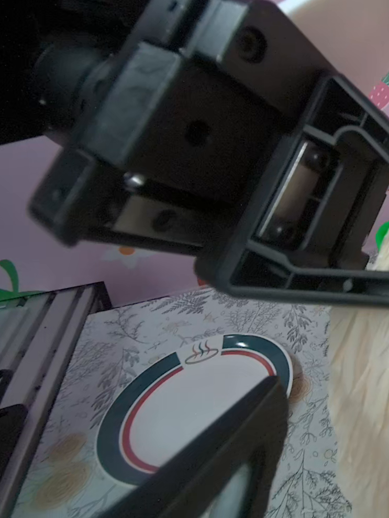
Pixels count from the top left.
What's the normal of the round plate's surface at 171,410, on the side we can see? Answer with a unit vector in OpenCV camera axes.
(-0.16, -0.84, -0.52)
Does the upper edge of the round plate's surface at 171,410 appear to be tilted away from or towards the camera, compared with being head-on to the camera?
away
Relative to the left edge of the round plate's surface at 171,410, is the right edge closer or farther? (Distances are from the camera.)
closer
